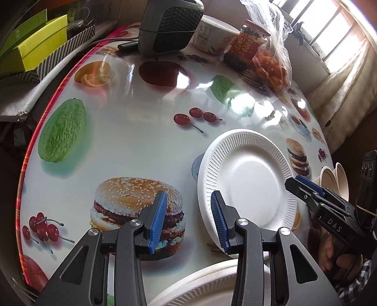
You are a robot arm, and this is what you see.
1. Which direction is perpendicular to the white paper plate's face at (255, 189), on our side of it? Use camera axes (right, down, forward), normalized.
x=0.31, y=-0.39, z=-0.87
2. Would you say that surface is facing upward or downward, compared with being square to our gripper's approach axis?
Upward.
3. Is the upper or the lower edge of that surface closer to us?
The lower edge.
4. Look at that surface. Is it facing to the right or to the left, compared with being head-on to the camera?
To the right.
